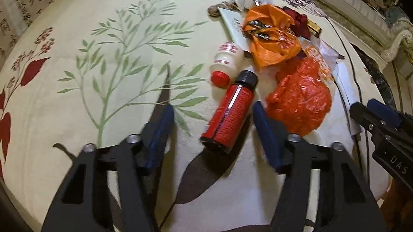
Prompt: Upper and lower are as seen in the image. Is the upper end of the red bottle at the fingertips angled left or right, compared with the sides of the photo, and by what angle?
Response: right by 25°

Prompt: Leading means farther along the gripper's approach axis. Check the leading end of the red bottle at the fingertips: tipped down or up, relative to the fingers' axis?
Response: up

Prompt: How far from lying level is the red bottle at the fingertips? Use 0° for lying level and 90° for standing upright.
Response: 2°

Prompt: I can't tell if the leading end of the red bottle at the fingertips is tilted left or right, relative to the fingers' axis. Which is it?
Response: right

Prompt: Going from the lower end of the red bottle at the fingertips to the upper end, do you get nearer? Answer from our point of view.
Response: no

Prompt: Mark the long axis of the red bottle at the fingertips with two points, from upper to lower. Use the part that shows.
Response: (250, 71) and (213, 150)

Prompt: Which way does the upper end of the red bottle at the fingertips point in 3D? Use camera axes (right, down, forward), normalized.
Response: (0.46, -0.80, 0.38)

